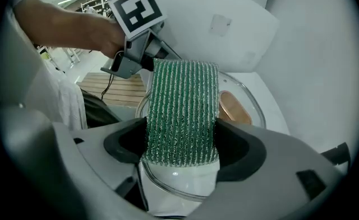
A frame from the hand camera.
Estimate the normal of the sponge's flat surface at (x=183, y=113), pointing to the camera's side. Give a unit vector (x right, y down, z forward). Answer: [0.01, 0.00, -1.00]
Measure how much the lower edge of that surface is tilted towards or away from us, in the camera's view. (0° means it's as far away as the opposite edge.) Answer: 2° away
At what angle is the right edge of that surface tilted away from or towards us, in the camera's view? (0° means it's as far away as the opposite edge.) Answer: 3° away
